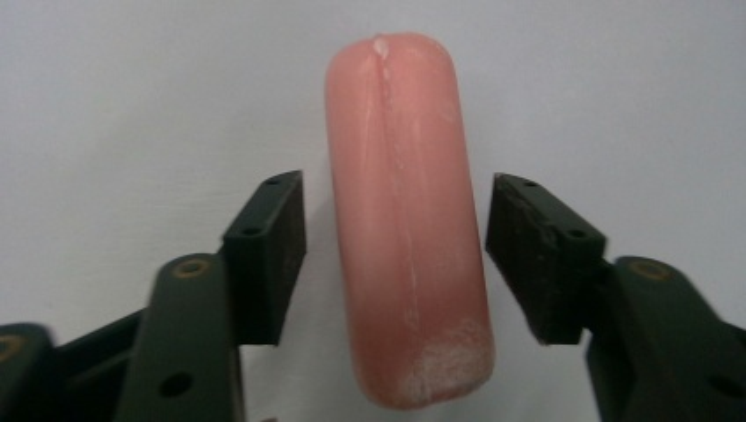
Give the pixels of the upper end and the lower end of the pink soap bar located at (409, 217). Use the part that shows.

(382, 35) and (437, 405)

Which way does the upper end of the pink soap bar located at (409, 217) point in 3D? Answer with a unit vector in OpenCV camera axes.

[-0.14, -0.98, 0.12]

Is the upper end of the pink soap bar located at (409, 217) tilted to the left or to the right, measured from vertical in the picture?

Left

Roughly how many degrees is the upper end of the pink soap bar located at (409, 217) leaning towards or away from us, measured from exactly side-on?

Away by 6°

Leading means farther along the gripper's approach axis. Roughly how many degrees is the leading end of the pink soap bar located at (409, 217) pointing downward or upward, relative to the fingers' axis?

Up by 66°

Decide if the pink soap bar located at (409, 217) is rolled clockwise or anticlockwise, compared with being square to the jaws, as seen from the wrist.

Anticlockwise

